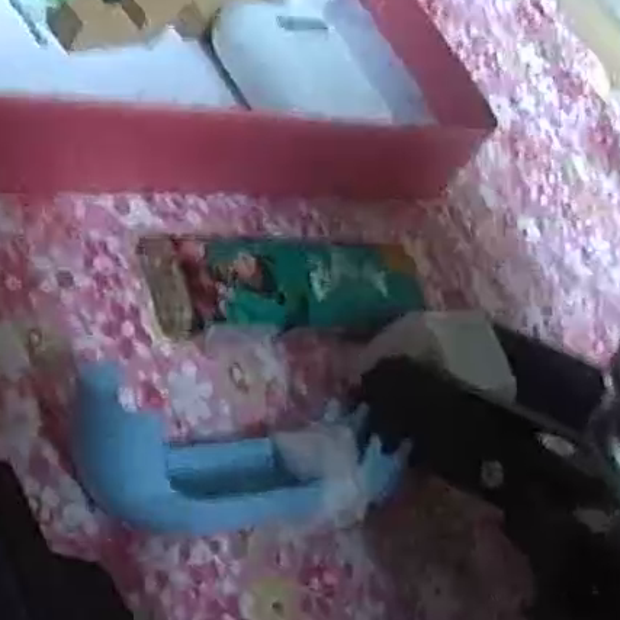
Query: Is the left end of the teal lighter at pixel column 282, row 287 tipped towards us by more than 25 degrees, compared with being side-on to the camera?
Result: yes
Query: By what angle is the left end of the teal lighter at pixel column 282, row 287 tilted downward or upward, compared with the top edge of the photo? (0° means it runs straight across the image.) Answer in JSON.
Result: {"direction": "none", "degrees": 0}
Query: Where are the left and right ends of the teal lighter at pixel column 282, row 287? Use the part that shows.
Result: column 136, row 285 and column 426, row 287
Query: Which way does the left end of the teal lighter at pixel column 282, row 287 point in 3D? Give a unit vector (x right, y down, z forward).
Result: (-0.74, 0.00, -0.68)
